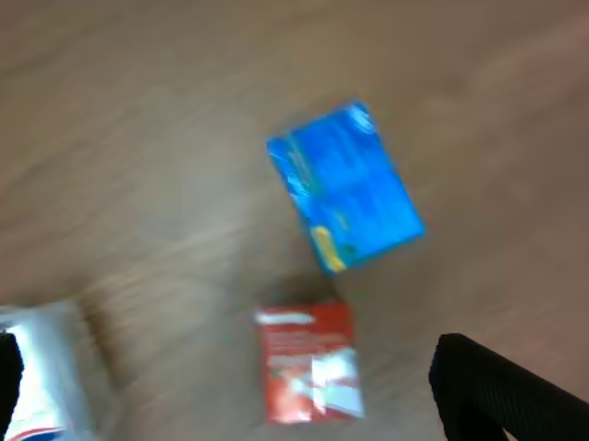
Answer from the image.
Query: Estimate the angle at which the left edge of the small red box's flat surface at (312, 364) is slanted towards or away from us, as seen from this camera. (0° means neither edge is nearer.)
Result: 6° towards
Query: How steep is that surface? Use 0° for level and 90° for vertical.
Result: 2°
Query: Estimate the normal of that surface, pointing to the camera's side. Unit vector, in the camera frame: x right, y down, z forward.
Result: [0.07, -0.04, -1.00]
